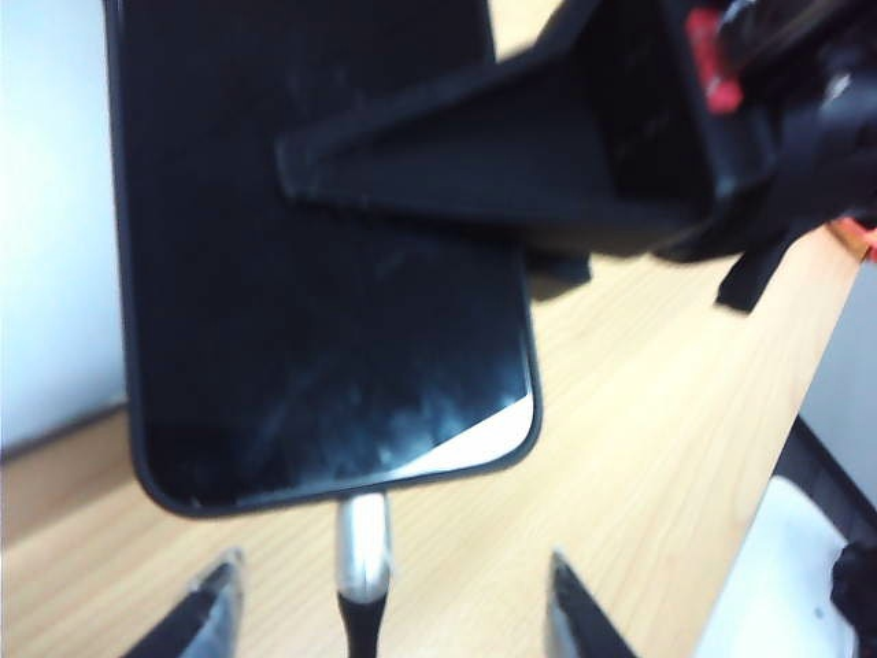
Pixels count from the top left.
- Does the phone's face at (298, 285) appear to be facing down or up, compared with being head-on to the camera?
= Up.
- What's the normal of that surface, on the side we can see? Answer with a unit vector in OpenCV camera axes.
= (0.30, -0.17, -0.94)
